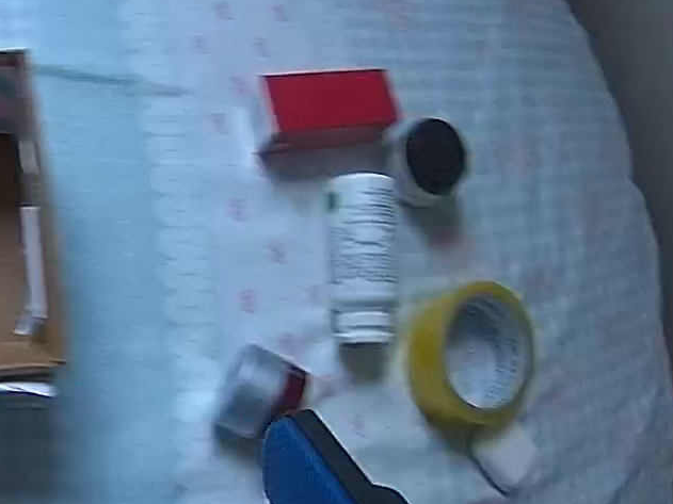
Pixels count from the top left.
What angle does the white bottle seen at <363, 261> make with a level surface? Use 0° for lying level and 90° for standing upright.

9 degrees.

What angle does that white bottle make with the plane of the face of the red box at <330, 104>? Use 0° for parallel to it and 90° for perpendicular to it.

5 degrees.

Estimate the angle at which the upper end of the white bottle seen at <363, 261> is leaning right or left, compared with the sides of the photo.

1 degree left.

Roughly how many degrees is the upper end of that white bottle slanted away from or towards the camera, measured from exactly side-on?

2 degrees away.

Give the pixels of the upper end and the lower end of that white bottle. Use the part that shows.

<360, 173> and <362, 350>

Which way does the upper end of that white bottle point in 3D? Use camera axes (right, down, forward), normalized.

x=-0.02, y=-1.00, z=0.05

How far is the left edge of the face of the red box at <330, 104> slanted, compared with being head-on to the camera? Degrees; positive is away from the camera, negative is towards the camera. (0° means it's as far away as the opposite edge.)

-27

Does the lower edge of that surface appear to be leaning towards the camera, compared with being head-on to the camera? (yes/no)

Yes.

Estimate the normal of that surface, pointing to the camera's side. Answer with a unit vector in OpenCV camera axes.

x=0.44, y=-0.14, z=-0.89

